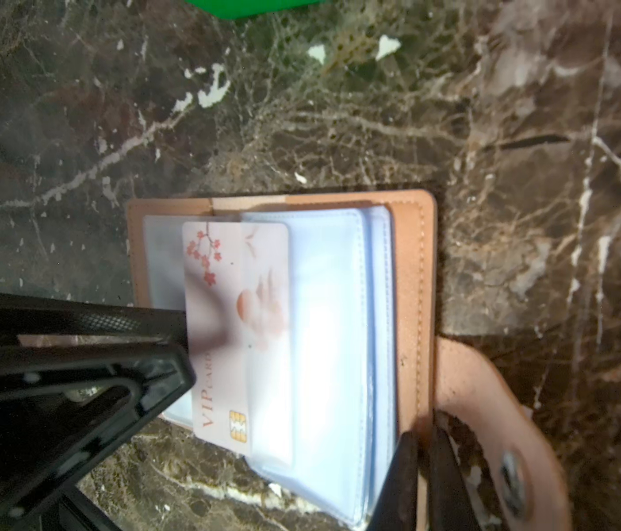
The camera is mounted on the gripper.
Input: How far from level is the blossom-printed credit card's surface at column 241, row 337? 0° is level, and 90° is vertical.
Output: 3 degrees
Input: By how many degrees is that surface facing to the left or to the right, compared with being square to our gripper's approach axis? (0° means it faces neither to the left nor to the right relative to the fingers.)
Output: 22 degrees to the left
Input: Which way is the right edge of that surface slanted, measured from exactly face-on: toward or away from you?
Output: toward me
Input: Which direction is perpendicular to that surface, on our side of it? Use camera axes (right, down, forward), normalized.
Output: [-0.65, 0.07, -0.75]
